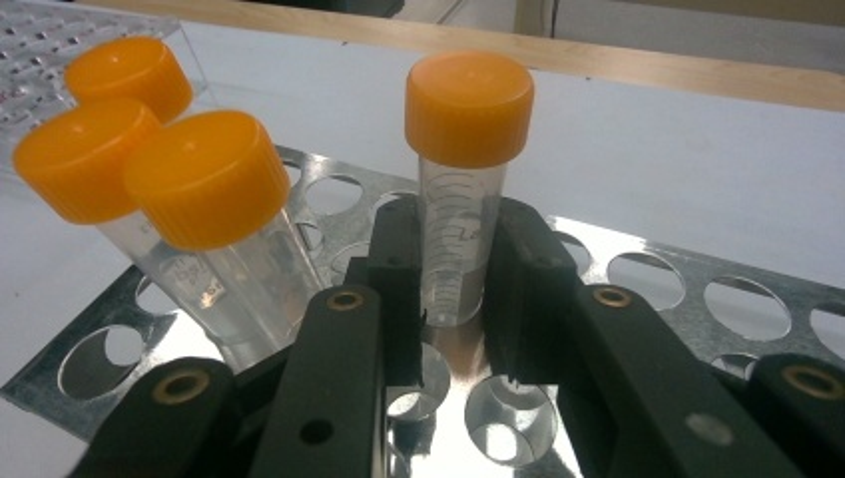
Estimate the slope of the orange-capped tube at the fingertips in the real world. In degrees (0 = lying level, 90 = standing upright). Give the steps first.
Ends: upper (472, 51); lower (451, 327)
Axis, lower to upper (right, down, forward): (-0.02, -0.60, -0.80)
Up: (-0.04, -0.66, -0.75)
Result: 86 degrees
